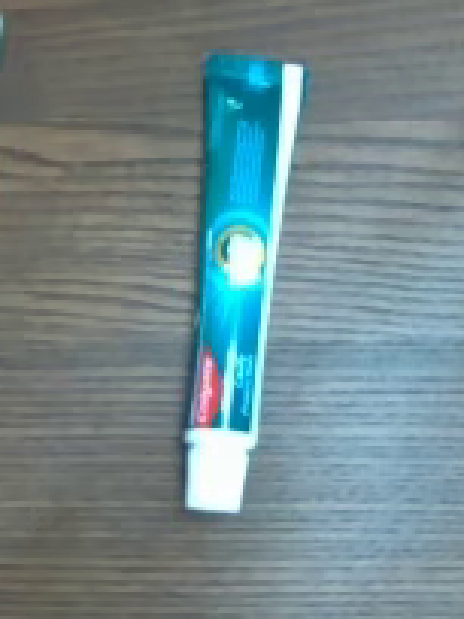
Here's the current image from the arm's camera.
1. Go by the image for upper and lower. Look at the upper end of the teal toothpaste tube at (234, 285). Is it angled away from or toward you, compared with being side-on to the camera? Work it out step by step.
Ends: upper (256, 57); lower (212, 512)
Axis, lower to upper (right, down, forward): x=0.09, y=-0.96, z=0.28
Result: away from me
